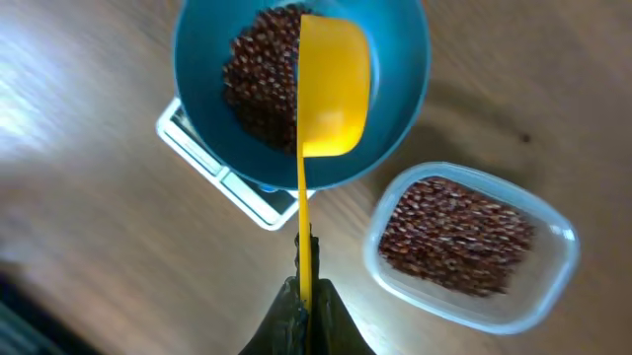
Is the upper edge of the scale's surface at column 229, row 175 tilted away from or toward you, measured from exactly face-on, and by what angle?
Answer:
15° toward me
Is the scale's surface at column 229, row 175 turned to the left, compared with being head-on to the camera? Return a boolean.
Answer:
true
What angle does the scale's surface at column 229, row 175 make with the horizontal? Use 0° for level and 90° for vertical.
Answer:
7°
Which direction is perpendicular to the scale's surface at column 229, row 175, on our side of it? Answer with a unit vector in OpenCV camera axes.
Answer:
[-0.11, 0.25, -0.96]
